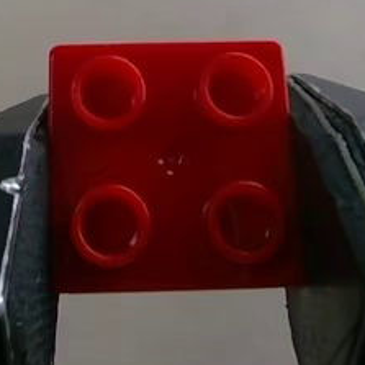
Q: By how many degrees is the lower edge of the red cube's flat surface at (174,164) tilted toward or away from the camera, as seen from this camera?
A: toward the camera by 5 deg
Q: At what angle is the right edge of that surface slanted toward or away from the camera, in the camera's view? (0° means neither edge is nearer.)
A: away from the camera by 3 deg
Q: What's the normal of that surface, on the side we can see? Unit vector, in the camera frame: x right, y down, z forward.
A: (0.07, -0.06, -1.00)
